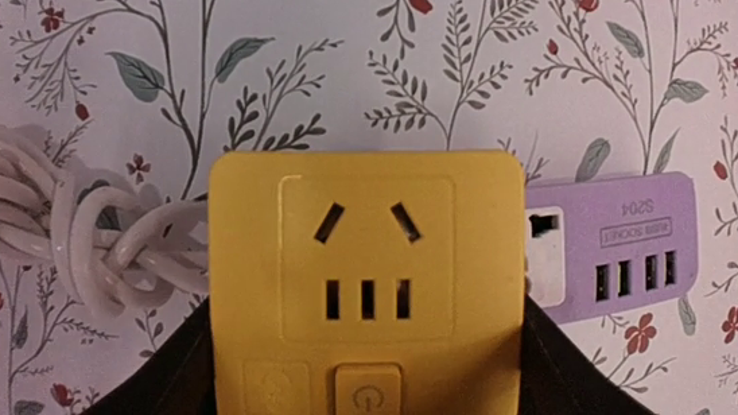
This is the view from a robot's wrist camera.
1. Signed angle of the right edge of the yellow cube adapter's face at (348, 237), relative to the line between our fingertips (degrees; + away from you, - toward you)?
2
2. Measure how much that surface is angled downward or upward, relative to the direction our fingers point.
39° up
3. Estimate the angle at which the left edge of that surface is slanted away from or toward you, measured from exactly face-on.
0°
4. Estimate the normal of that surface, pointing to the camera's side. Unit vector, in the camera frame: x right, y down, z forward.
x=0.04, y=0.01, z=-1.00
